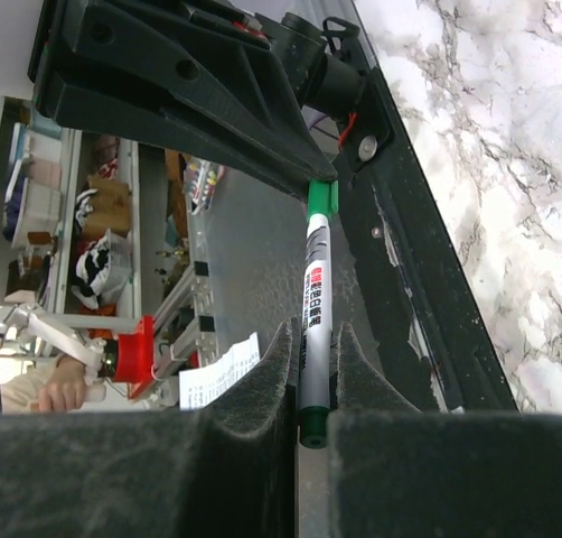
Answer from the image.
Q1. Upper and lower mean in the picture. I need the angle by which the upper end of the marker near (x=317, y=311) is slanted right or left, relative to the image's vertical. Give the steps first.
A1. Ends: upper (x=320, y=181); lower (x=314, y=447)
Result: Right by 1 degree

